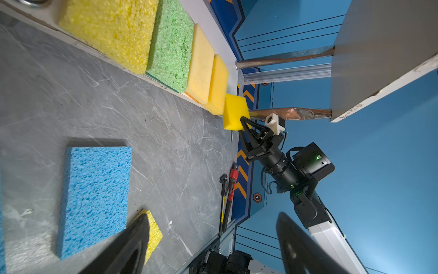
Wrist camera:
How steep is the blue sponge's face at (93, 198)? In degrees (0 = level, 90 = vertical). 0 degrees.
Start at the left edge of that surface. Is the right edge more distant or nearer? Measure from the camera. More distant.
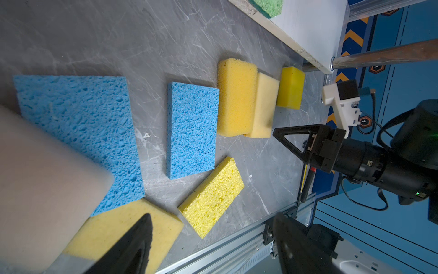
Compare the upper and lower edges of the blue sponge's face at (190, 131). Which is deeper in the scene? The lower edge.
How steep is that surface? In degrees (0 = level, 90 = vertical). 0 degrees.
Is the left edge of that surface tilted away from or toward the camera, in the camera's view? Toward the camera.
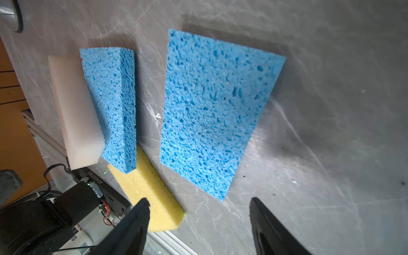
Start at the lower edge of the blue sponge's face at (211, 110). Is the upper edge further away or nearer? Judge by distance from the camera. Nearer.
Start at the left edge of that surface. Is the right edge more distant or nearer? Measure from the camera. Nearer.
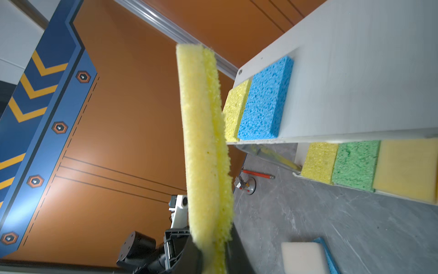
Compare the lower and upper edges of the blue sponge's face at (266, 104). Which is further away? The upper edge.
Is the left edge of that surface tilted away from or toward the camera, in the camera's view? Away from the camera.
